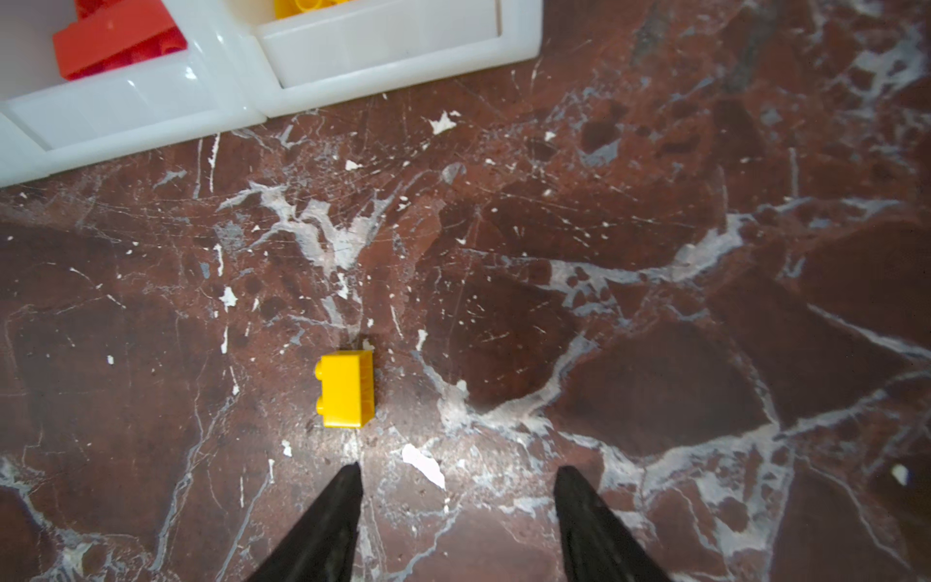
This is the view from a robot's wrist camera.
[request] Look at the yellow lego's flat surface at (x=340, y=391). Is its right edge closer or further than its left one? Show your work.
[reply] Normal (right, down, forward): [-0.12, -0.02, -0.99]
Result: Closer.
